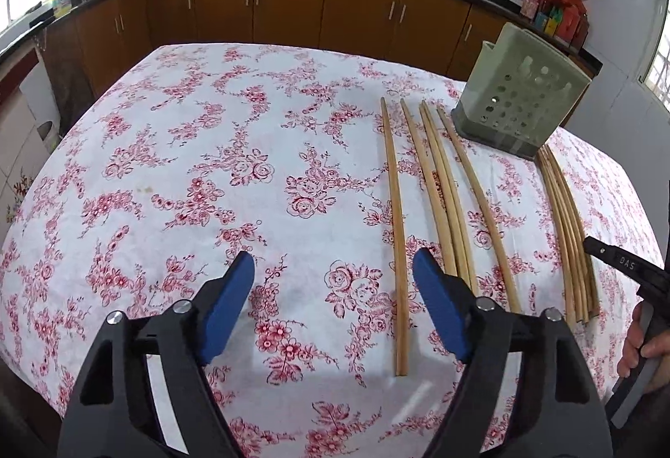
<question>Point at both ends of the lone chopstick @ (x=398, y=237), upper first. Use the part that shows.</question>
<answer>(x=382, y=97) and (x=401, y=376)</answer>
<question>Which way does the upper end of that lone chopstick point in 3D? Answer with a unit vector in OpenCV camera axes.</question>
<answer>(0.07, -0.86, 0.50)</answer>
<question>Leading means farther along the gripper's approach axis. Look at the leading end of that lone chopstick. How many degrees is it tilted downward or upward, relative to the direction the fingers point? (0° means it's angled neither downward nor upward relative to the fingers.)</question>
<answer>35 degrees up</answer>
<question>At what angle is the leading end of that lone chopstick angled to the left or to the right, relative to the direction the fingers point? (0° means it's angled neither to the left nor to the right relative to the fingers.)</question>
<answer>5 degrees right</answer>
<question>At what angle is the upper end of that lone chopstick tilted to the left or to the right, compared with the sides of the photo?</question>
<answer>4 degrees left</answer>
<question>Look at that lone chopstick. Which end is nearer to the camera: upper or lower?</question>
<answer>Lower</answer>
